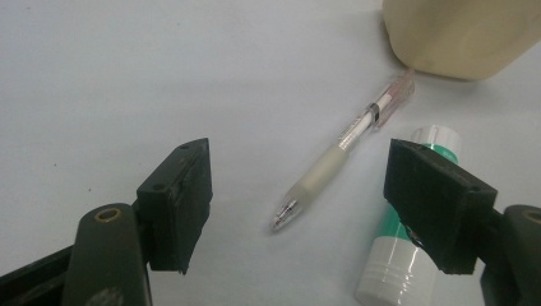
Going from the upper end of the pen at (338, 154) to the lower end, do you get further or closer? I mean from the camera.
Closer.
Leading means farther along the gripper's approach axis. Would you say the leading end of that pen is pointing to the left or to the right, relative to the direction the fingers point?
To the right.
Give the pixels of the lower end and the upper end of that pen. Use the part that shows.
(270, 227) and (414, 72)
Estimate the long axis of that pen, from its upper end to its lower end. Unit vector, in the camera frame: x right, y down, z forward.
x=-0.67, y=0.61, z=-0.42
